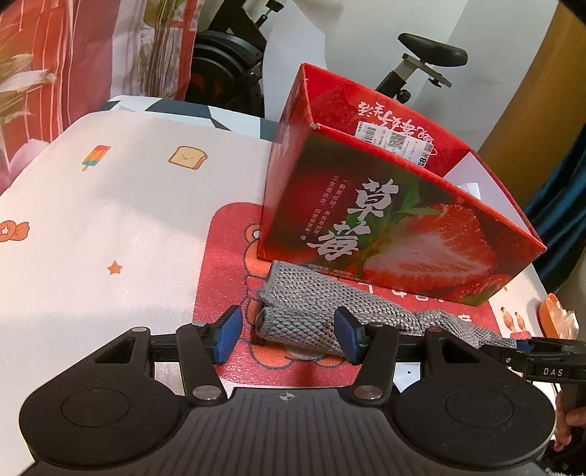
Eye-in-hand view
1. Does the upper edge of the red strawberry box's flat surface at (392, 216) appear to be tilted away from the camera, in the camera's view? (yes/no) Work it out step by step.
Normal (right, down, forward): [-0.03, 0.72, -0.70]
Result: no
